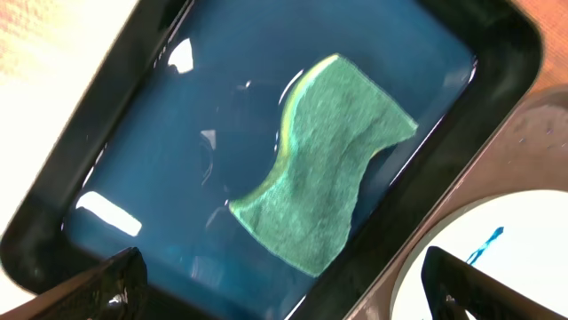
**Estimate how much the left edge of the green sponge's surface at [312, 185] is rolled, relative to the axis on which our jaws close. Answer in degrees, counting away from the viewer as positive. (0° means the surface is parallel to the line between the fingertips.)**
-3

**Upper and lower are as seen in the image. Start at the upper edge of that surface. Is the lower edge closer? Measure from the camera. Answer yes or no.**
No.

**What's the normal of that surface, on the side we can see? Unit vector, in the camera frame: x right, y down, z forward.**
[0.05, 0.18, -0.98]

